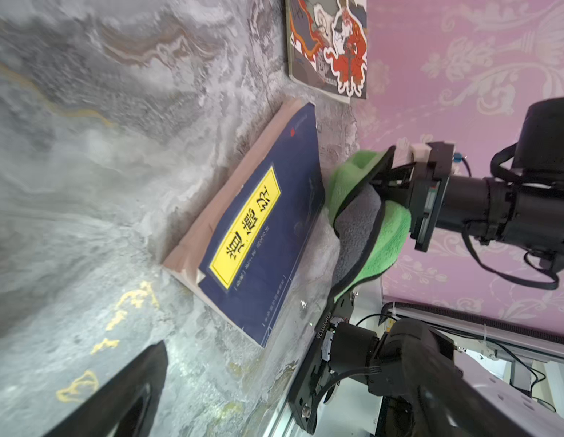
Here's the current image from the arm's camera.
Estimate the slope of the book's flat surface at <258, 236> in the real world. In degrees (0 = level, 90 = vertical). 6 degrees
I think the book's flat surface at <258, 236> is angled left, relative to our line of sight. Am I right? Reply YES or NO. NO
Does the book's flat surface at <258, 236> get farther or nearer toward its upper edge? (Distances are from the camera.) nearer
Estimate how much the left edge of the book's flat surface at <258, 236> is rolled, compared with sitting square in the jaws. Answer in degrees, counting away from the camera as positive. -55
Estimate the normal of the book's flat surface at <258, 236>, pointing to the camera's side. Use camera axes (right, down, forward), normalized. (0.82, 0.10, -0.57)
